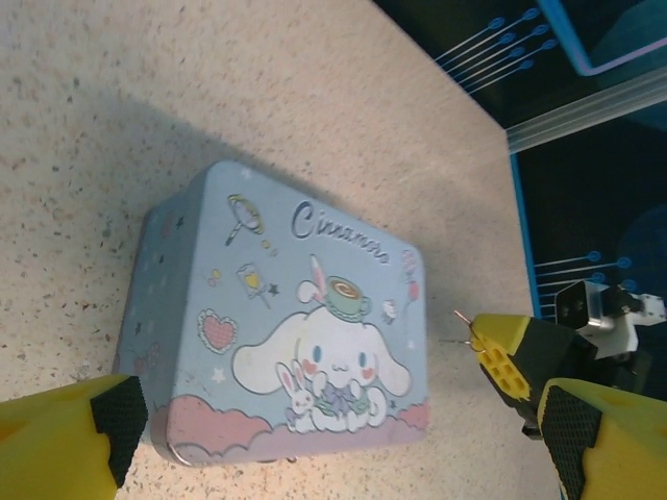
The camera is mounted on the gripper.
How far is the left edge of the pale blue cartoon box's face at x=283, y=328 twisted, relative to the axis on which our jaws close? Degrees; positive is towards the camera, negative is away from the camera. 47
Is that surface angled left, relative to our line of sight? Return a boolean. False
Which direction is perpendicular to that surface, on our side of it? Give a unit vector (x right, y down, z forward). x=0.72, y=-0.20, z=-0.67
